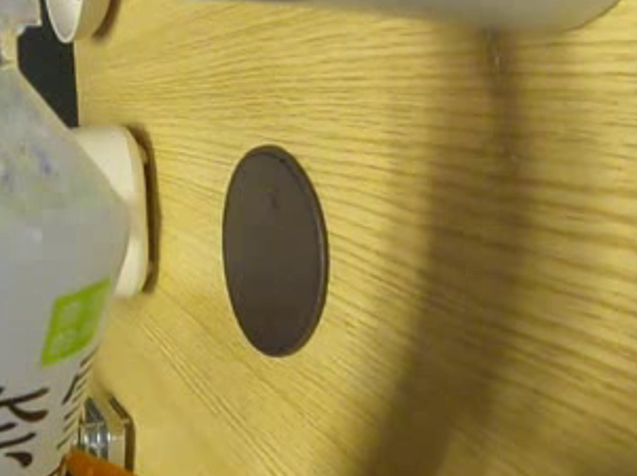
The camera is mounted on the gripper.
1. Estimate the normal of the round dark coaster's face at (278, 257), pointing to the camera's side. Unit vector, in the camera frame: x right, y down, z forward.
x=-0.84, y=0.08, z=-0.54
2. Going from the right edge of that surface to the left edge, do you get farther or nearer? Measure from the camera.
Farther
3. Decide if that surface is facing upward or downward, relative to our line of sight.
Down
